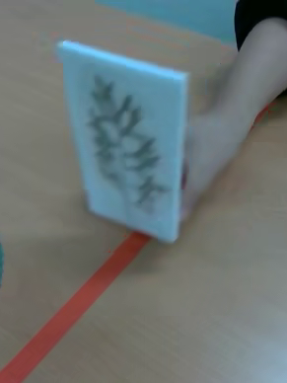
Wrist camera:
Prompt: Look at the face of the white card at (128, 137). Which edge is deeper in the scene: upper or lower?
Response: the lower edge

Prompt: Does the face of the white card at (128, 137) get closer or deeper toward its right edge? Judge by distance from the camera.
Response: closer

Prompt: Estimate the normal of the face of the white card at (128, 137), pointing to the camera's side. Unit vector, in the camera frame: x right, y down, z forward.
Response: (-0.48, 0.57, -0.66)

